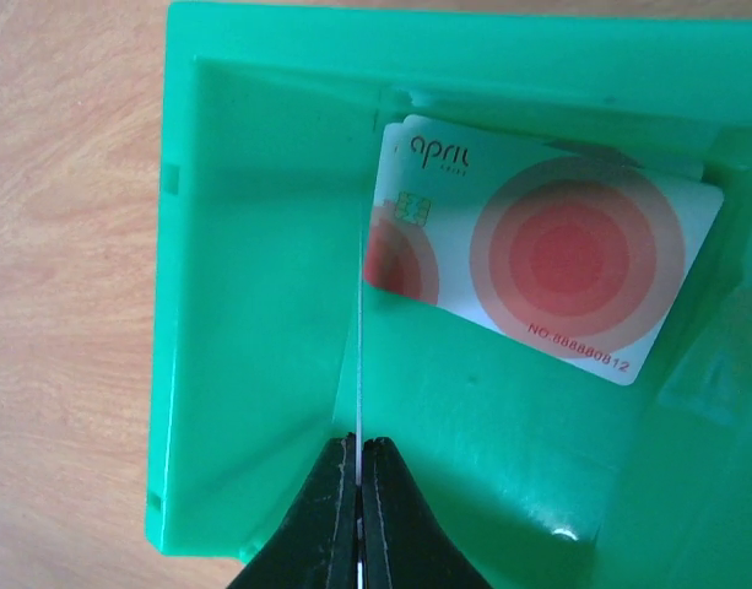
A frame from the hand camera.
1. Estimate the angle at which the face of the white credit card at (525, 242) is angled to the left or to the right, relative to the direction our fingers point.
33° left
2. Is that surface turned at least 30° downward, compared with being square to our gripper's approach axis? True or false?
false
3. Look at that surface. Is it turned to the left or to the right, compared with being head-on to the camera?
left
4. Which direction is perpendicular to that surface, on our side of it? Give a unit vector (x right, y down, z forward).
x=-0.51, y=0.19, z=-0.84
